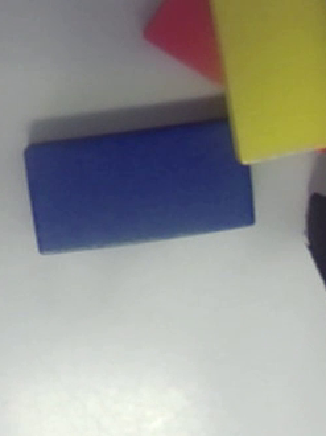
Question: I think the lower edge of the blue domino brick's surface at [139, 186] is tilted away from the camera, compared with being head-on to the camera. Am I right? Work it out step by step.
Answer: Normal (right, down, forward): x=0.06, y=0.29, z=-0.95
Result: Yes

